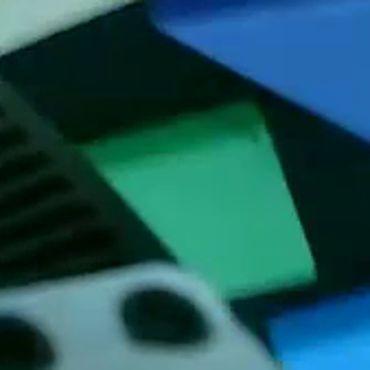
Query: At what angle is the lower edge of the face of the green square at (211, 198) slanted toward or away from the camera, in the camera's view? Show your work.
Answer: Normal (right, down, forward): x=0.24, y=0.74, z=-0.63
Result: away by 50 deg
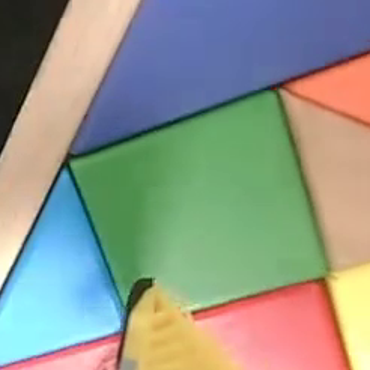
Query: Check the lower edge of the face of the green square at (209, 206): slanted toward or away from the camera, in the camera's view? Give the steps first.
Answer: Normal (right, down, forward): x=0.16, y=0.29, z=-0.94
Result: away
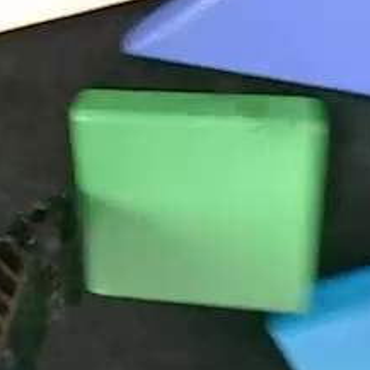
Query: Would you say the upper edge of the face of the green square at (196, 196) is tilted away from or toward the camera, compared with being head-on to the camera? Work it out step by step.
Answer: Normal (right, down, forward): x=-0.07, y=0.56, z=-0.83
Result: toward
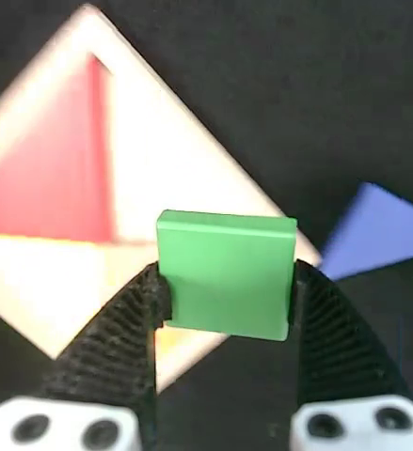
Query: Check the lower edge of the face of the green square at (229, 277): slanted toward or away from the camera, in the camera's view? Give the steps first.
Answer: Normal (right, down, forward): x=-0.17, y=0.41, z=-0.90
Result: away
